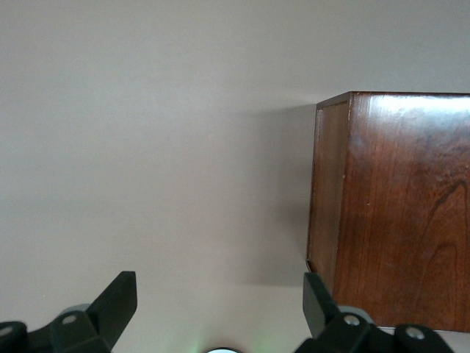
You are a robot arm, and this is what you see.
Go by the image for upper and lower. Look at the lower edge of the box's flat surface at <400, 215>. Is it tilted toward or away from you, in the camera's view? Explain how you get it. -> Normal (right, down, forward): [-0.07, 0.17, -0.98]
Result: Away
